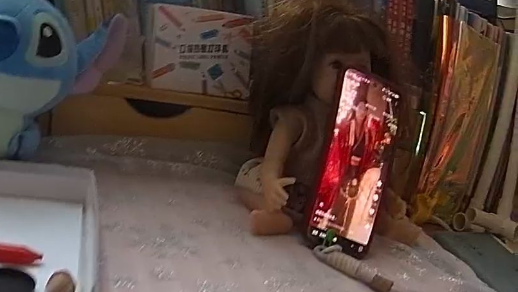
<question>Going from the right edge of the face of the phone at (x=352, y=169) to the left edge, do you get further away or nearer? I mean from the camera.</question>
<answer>Nearer.</answer>
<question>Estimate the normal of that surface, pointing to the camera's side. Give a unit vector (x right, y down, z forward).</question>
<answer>(0.29, -0.02, -0.96)</answer>
